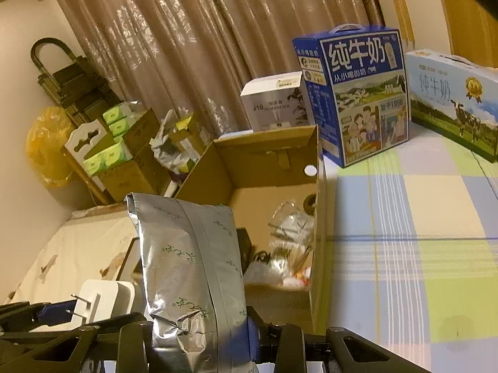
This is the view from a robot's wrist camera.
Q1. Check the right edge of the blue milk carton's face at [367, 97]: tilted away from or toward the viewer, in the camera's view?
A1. Away from the viewer.

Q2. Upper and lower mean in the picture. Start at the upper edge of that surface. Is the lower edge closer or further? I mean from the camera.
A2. Further.

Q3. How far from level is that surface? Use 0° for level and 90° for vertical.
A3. 90°.

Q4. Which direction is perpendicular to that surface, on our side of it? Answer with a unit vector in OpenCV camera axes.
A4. x=0.31, y=0.46, z=-0.83

